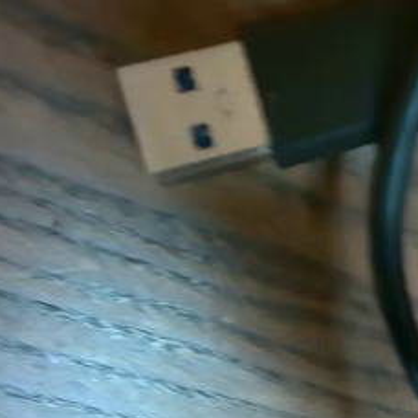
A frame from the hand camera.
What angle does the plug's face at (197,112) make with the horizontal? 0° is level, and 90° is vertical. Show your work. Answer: Normal (right, down, forward): (-0.09, 0.31, -0.95)
Up: (-0.09, 0.37, -0.93)
Result: 4 degrees
